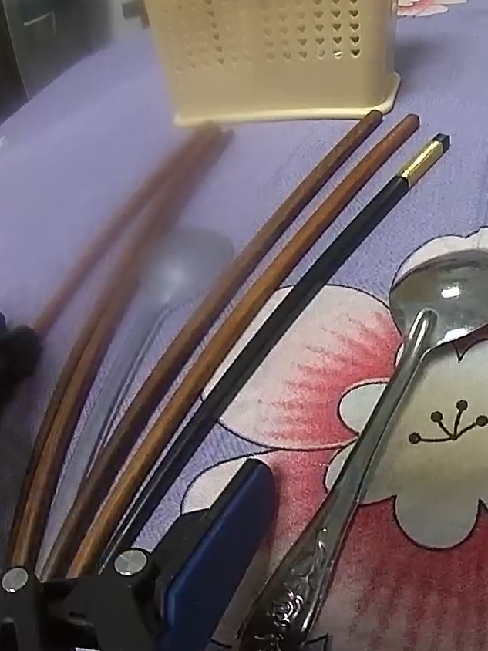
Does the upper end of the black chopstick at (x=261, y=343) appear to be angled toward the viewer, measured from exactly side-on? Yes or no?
No
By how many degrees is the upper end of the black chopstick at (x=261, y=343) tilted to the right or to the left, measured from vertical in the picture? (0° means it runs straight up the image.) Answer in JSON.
{"direction": "right", "degrees": 38}
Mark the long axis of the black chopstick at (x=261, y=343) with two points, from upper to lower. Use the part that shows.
(x=448, y=136) and (x=105, y=569)
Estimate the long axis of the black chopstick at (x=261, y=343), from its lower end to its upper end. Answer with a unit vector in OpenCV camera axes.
[0.62, -0.72, 0.30]
